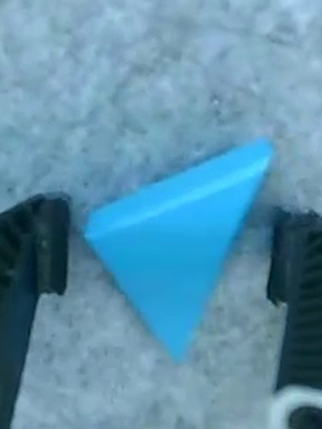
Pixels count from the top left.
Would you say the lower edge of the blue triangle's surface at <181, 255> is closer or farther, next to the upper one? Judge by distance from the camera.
Farther.
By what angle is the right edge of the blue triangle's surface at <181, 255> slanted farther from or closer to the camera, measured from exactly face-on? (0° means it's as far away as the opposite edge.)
5° farther from the camera.
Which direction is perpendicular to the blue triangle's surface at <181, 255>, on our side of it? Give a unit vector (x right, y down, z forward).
x=0.04, y=0.59, z=-0.81
